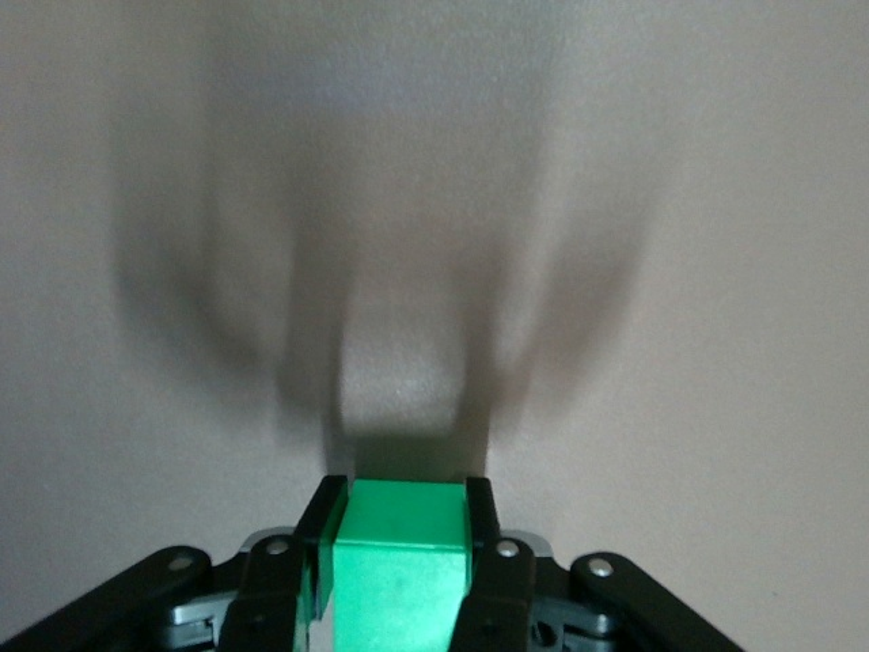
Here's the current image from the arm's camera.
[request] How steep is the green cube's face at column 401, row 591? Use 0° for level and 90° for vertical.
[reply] 9 degrees.
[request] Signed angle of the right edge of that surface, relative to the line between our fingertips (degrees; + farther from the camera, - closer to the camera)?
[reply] -1
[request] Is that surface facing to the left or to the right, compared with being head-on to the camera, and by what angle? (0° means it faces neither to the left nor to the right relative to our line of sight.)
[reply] Left by 5 degrees.
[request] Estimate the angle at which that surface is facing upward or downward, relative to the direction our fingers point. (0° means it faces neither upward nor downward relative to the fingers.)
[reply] Down by 4 degrees.
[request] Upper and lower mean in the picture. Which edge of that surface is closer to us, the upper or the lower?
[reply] Upper.
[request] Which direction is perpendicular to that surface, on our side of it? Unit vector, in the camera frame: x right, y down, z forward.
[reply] x=-0.02, y=0.15, z=-0.99
